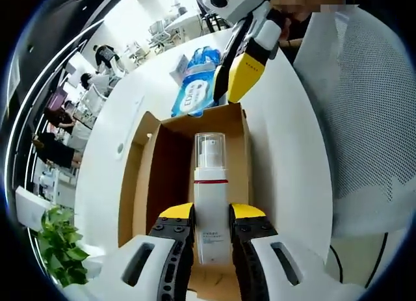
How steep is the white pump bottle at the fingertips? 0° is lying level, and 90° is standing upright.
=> 6 degrees
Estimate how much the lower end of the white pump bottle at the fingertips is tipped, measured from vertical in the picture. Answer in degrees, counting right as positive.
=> 2
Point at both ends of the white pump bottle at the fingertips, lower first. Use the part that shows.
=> (213, 265) and (209, 132)
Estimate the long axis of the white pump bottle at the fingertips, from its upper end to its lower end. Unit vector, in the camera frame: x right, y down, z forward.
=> x=0.02, y=0.96, z=-0.29
